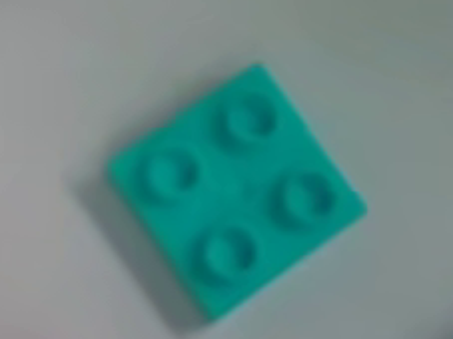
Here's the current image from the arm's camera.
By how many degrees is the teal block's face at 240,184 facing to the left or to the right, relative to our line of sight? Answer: right by 9 degrees
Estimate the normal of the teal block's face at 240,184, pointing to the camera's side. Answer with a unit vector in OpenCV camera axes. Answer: (0.14, -0.14, -0.98)
